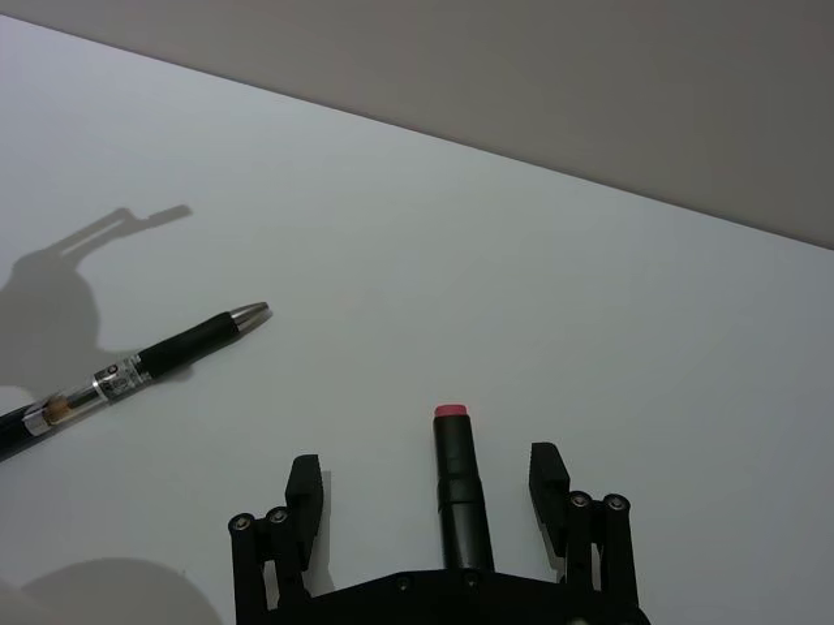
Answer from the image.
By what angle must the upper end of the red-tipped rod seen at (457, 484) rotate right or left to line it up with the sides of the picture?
turn it right by 7 degrees
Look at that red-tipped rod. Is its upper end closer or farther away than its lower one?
farther away
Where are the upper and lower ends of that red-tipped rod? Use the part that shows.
(447, 404) and (468, 572)
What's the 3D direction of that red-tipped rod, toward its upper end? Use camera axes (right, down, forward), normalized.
[-0.07, -0.76, 0.64]
